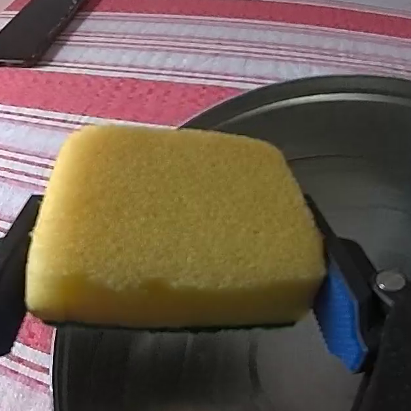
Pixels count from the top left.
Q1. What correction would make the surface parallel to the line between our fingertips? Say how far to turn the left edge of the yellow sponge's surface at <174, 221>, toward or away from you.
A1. turn it away from me by 7°

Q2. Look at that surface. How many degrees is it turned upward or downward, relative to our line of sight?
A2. up by 36°

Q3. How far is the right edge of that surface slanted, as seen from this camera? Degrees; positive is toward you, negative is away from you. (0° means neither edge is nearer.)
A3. -11

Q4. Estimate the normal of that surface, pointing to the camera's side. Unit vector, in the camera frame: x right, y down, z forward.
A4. (0.20, -0.62, -0.76)

